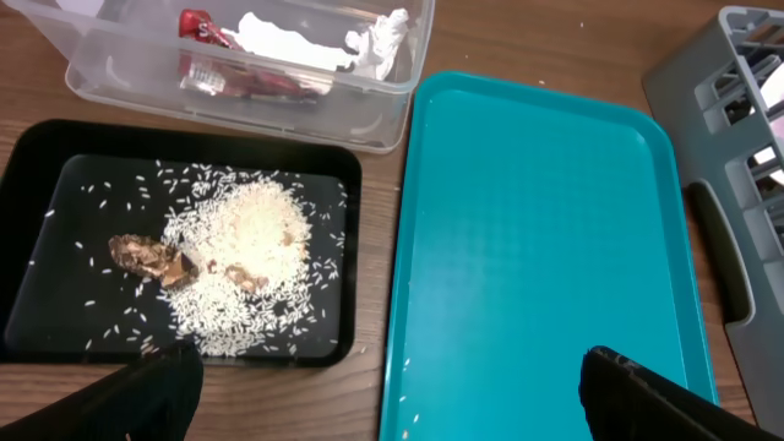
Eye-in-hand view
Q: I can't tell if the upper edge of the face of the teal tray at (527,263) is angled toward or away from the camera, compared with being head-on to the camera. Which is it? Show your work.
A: Normal (right, down, forward): x=0.16, y=-0.36, z=-0.92
Result: Away.
